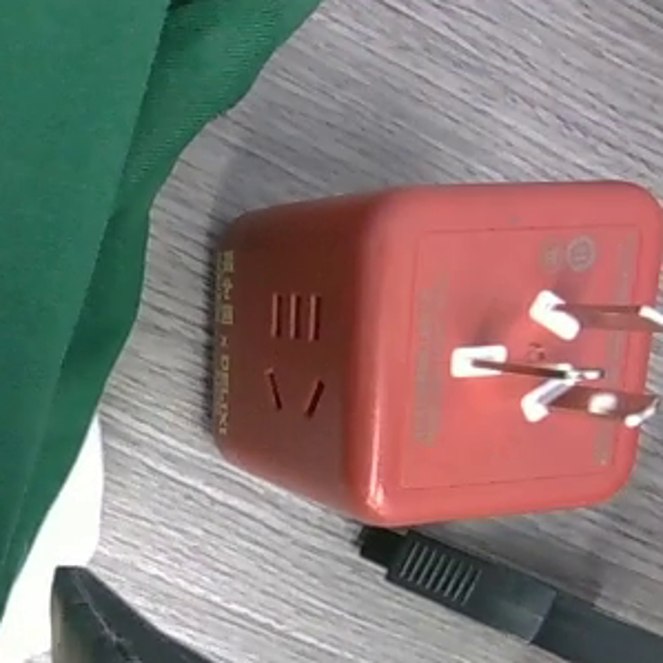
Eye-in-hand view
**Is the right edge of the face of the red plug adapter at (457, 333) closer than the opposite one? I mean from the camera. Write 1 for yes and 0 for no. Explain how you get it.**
Normal (right, down, forward): (0.50, 0.07, -0.86)
Result: 0

